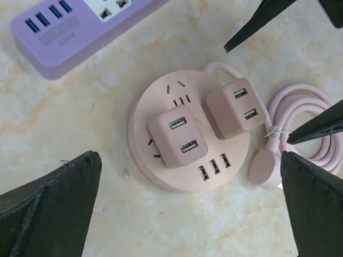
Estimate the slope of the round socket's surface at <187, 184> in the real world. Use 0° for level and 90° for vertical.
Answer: 1 degree.
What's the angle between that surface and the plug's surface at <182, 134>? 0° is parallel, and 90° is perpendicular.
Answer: 10 degrees.
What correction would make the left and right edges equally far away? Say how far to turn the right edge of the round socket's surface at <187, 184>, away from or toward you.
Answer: Turn it 20 degrees toward me.
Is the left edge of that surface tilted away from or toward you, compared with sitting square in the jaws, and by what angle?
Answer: 20 degrees toward.
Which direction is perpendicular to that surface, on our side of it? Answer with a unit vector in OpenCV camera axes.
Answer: x=0.29, y=-0.21, z=-0.93
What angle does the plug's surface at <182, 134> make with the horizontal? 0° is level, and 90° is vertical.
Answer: 9 degrees.
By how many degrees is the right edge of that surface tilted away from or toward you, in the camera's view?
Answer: 11 degrees away.
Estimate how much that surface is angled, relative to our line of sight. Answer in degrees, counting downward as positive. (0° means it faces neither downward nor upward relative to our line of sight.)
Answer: -5
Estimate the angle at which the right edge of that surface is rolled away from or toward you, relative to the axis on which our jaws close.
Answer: 13 degrees away.
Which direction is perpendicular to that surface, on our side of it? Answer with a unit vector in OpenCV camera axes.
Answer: x=0.16, y=-0.11, z=-0.98
